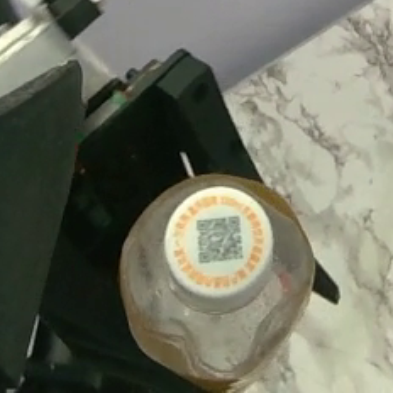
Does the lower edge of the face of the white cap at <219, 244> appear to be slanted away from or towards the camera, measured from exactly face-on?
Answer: Towards.
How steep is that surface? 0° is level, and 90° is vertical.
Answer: 26°.
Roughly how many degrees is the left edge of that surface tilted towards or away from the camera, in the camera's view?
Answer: Away by 2°.
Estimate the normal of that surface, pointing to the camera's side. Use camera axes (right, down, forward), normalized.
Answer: [-0.06, -0.24, -0.97]
